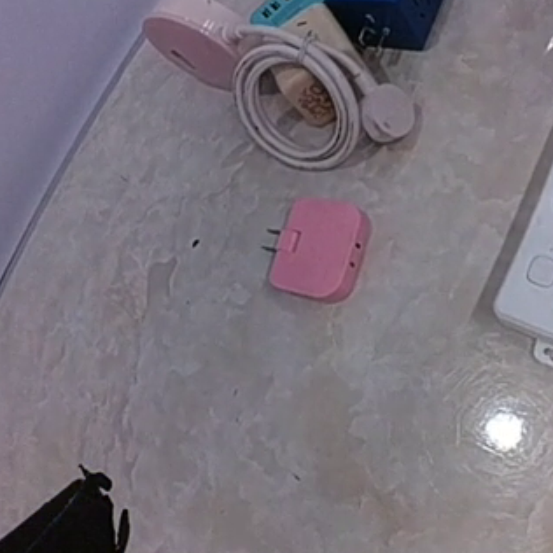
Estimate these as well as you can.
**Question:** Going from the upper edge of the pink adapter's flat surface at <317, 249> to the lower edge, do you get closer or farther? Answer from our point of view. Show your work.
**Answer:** Normal (right, down, forward): (-0.50, -0.29, -0.82)
Result: Closer

